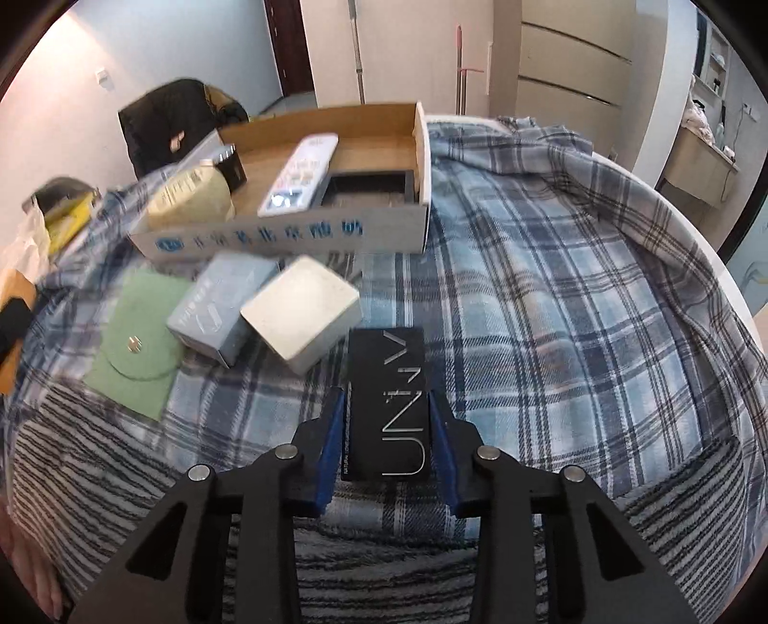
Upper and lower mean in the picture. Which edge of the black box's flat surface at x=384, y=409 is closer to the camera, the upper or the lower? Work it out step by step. Normal (right, down, forward): x=-0.08, y=-0.52, z=-0.85
Result: the lower edge
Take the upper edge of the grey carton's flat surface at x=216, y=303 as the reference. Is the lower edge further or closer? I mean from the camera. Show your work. Normal (right, down, forward): x=0.01, y=-0.57, z=-0.82
Result: closer
